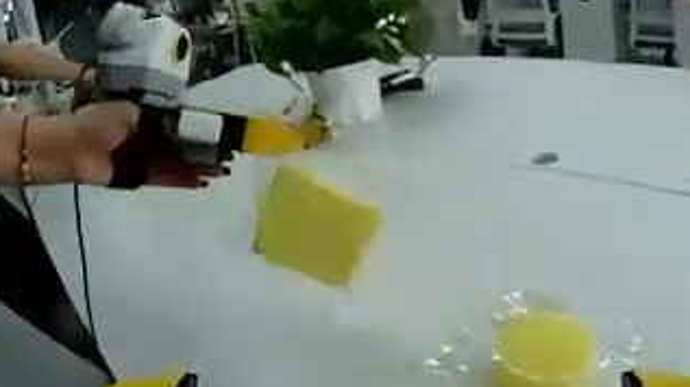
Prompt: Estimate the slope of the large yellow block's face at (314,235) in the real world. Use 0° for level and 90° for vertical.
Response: 71 degrees

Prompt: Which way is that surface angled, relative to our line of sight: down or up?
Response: down

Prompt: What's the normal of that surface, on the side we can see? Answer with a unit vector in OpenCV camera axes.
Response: [-0.10, 0.15, -0.98]

